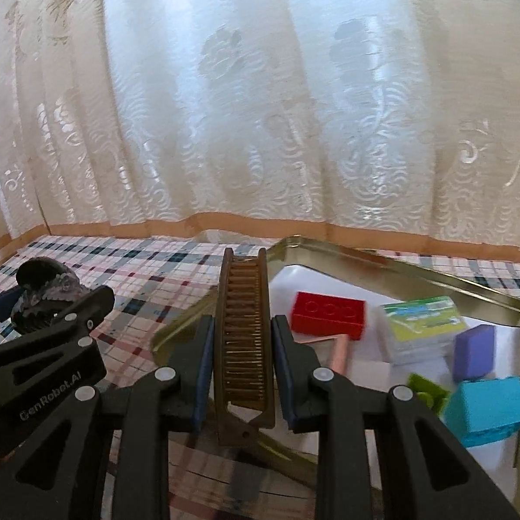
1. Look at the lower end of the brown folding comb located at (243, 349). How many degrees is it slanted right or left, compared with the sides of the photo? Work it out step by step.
Ends: lower (244, 448); upper (242, 248)
Result: 1° right
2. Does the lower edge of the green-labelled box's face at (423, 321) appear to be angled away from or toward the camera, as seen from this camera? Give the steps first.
Normal (right, down, forward): x=-0.11, y=-0.83, z=-0.54
Result: toward the camera
